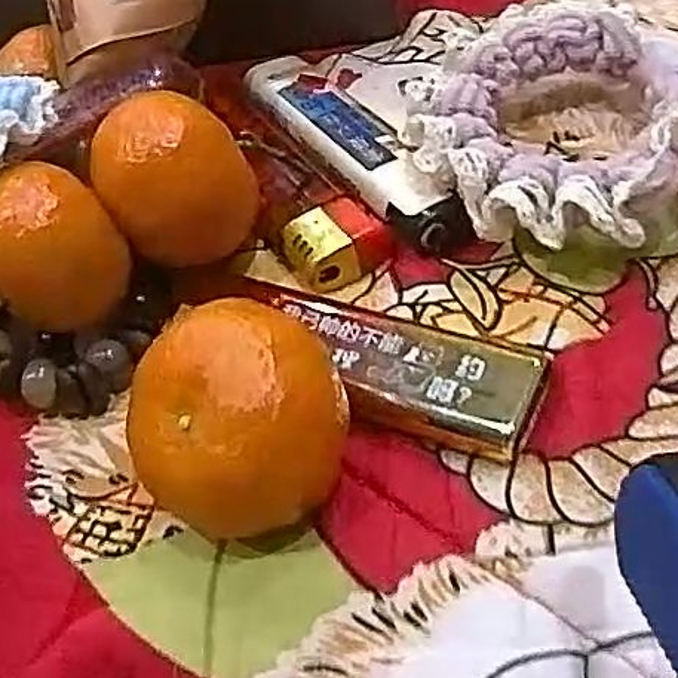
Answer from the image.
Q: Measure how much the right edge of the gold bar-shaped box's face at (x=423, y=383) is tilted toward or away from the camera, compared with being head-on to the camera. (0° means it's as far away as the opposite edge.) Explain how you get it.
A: Normal (right, down, forward): [-0.15, -0.65, -0.74]
Result: Toward the camera by 6°
